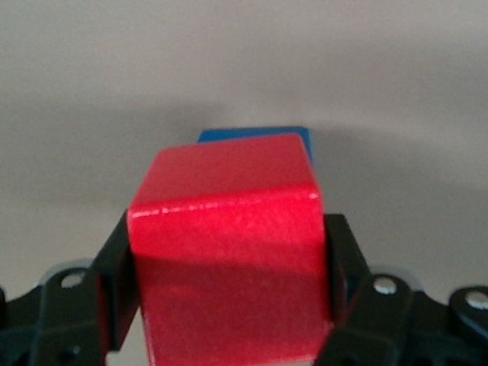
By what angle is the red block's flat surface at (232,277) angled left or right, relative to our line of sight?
0 degrees
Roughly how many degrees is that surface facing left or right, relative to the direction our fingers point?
4 degrees right
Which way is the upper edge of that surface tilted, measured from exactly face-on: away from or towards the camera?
Towards
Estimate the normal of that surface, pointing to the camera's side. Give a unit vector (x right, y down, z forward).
x=0.02, y=0.35, z=-0.94
